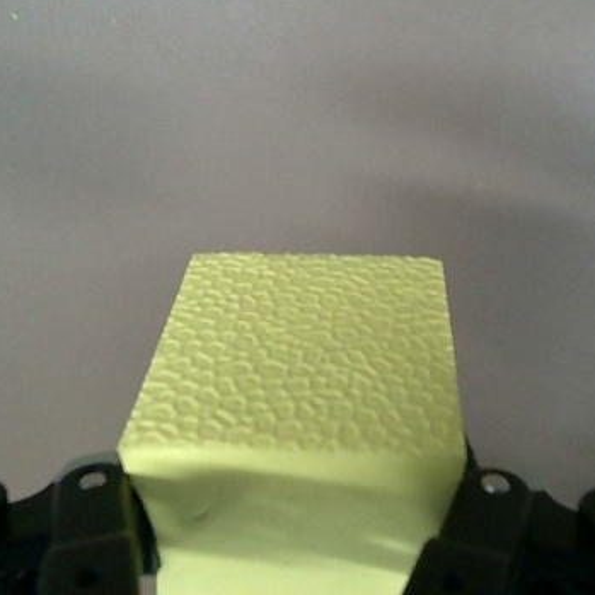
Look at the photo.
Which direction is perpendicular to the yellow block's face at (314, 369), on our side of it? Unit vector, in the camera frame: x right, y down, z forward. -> x=-0.04, y=-0.78, z=-0.62
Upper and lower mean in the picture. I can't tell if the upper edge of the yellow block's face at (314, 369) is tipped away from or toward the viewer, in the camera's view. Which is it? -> away
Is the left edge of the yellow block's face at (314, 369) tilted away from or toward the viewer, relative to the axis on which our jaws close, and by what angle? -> toward by 1°
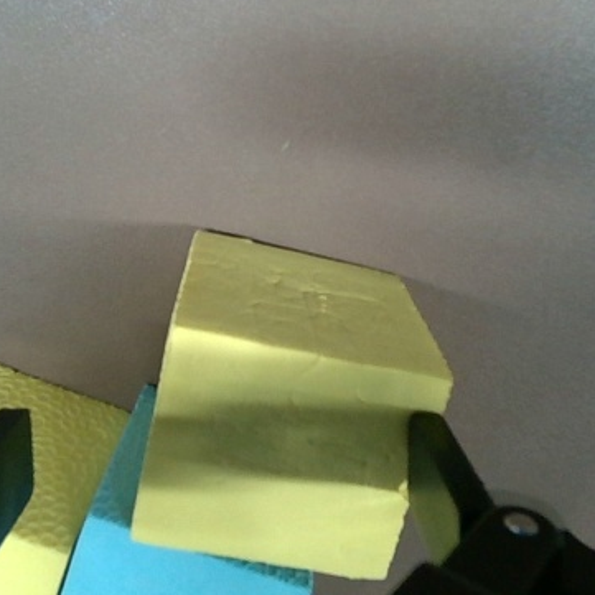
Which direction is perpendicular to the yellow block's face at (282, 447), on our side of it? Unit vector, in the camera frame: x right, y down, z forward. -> x=0.06, y=0.39, z=-0.92
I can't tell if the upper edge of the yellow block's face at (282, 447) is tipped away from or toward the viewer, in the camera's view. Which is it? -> toward
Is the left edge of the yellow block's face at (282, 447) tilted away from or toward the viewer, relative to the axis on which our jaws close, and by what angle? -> 0°
